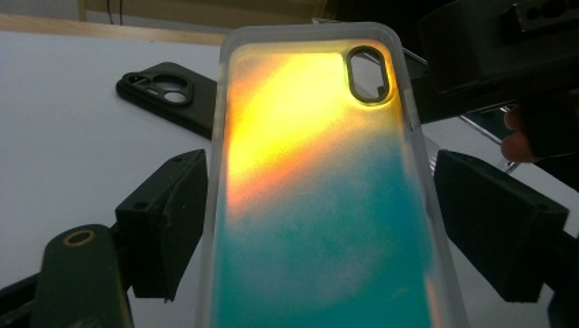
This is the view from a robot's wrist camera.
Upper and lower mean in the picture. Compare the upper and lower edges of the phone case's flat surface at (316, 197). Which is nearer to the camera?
Lower
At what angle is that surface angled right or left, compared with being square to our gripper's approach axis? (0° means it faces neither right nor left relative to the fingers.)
5° left
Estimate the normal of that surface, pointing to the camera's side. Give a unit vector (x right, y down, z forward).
[-0.07, -0.35, -0.93]
